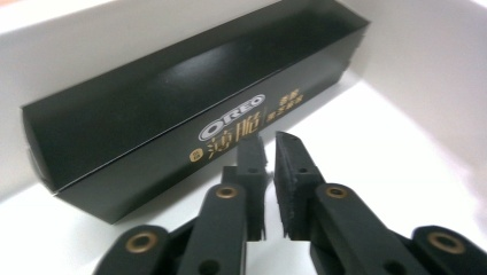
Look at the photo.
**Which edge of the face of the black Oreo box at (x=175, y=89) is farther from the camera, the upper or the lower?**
upper

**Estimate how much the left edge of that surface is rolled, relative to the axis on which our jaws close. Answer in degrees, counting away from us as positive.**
-3

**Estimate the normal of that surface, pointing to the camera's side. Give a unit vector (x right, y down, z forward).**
(0.06, -0.51, -0.86)

